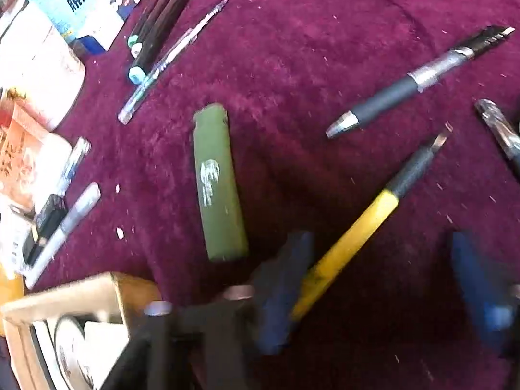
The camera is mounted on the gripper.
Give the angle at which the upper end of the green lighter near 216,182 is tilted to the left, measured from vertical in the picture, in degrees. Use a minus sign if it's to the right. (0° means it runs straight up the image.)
8
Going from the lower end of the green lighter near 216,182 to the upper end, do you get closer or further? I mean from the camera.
further
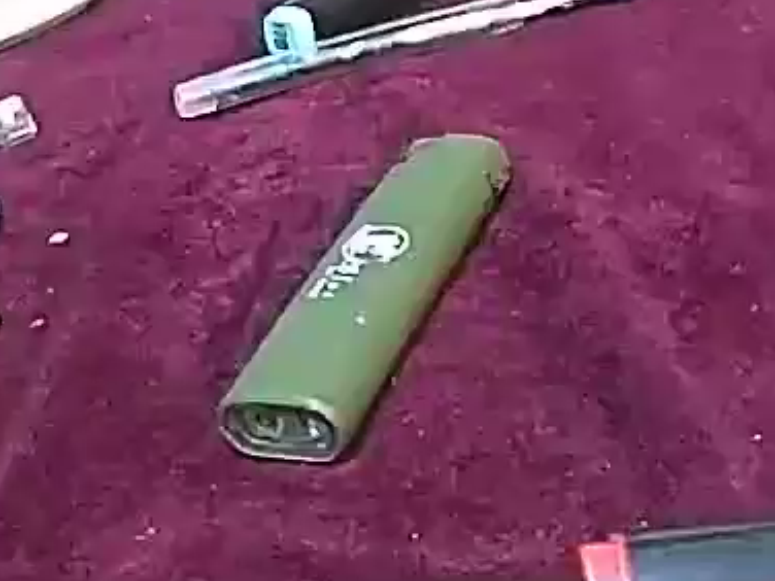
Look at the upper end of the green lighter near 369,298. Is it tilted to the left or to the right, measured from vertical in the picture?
right
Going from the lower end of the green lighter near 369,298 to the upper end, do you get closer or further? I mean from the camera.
further
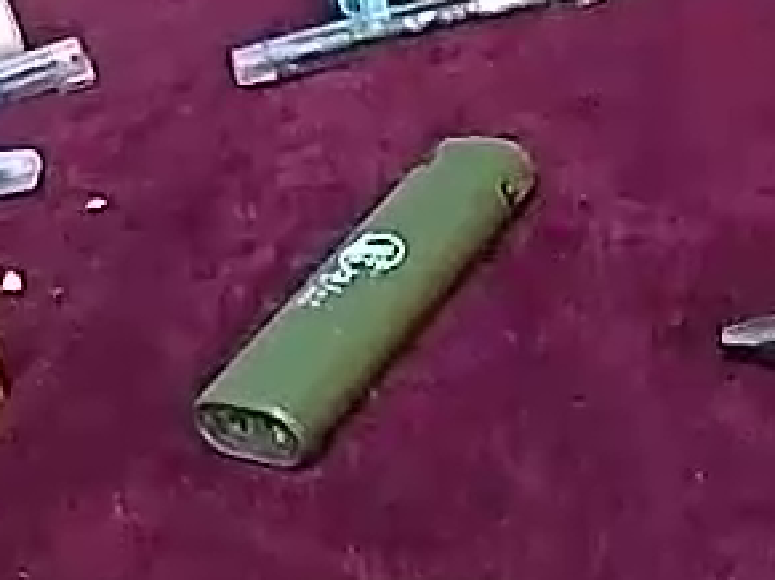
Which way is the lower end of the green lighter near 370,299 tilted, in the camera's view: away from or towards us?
towards
